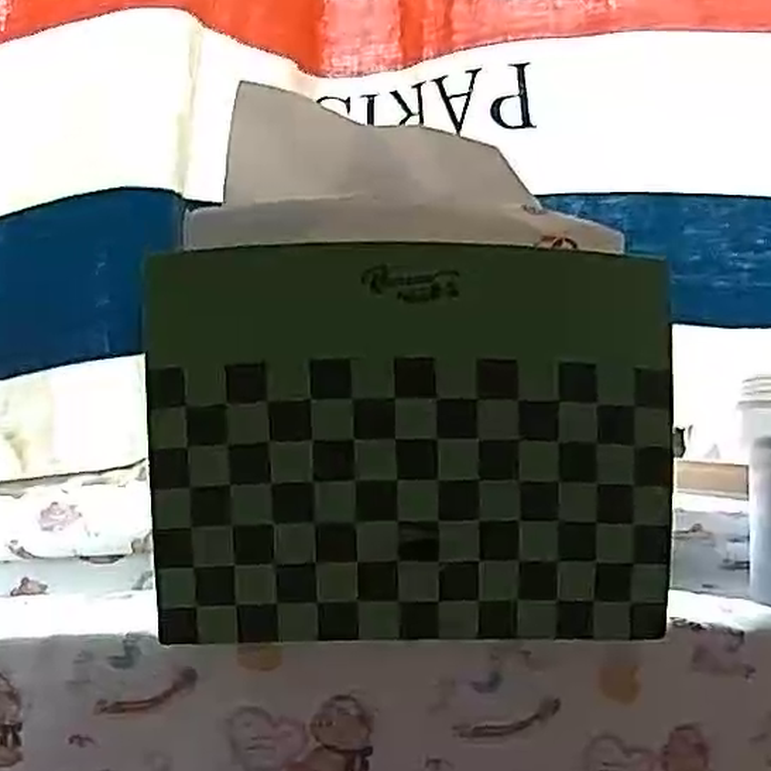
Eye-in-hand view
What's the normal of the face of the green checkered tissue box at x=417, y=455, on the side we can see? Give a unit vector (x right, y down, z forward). x=0.06, y=-0.07, z=-1.00
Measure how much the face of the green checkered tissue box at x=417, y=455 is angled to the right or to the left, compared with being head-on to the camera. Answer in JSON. {"direction": "right", "degrees": 5}
